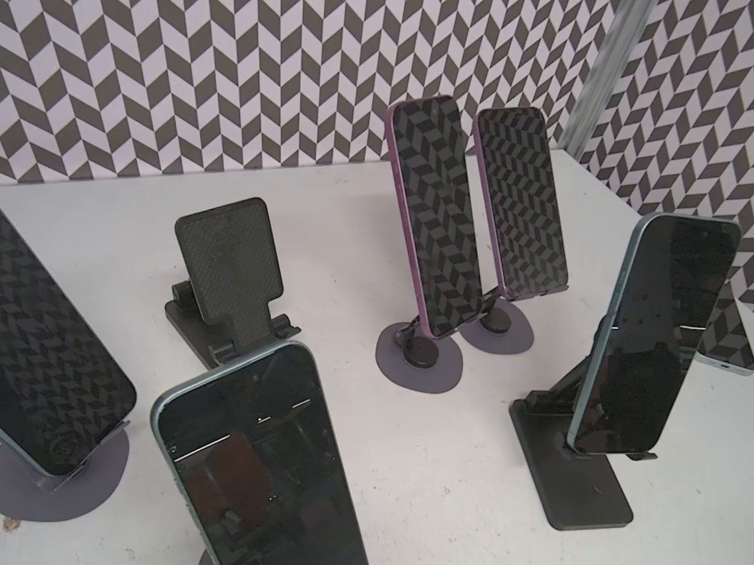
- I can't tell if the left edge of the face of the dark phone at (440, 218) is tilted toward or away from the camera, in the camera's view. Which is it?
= toward
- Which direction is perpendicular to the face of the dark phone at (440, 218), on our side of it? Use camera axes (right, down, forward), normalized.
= x=0.60, y=-0.07, z=-0.80
